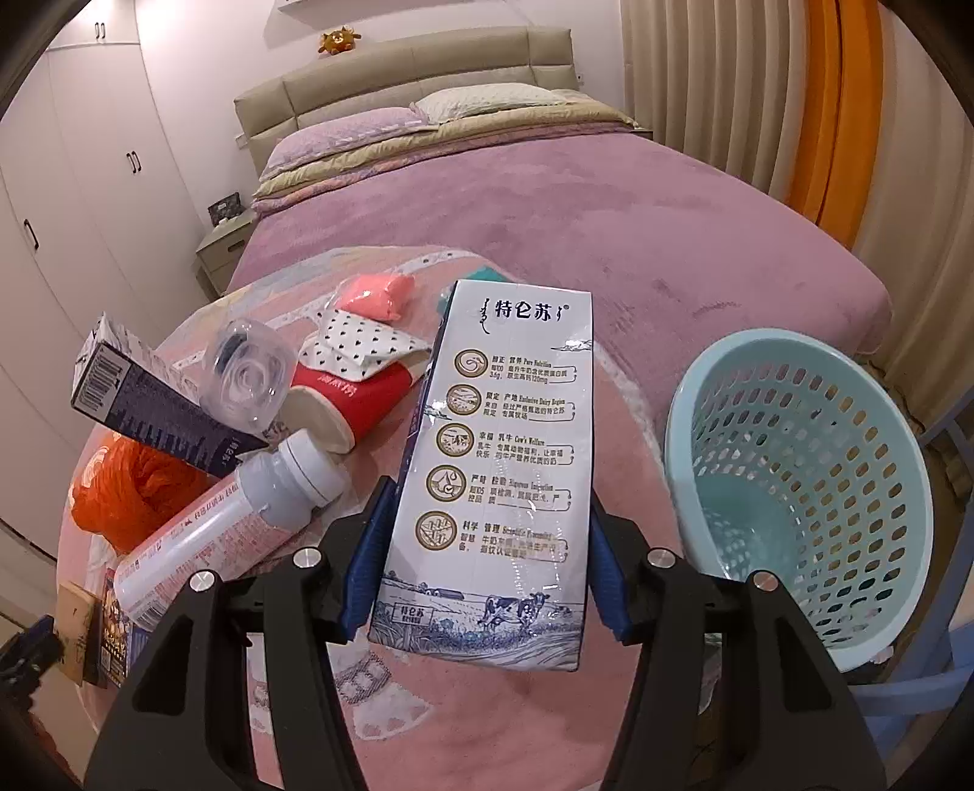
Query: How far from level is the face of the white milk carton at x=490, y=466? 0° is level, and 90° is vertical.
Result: 10 degrees
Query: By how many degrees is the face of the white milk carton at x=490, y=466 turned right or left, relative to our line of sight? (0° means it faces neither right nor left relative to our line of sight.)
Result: left by 2 degrees
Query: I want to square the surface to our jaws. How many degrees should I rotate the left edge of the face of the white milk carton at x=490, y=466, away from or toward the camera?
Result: turn it toward the camera by 3 degrees
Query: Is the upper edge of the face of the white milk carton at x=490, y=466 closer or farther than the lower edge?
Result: farther
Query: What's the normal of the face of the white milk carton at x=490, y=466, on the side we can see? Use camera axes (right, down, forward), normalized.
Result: (-0.05, -0.50, -0.87)
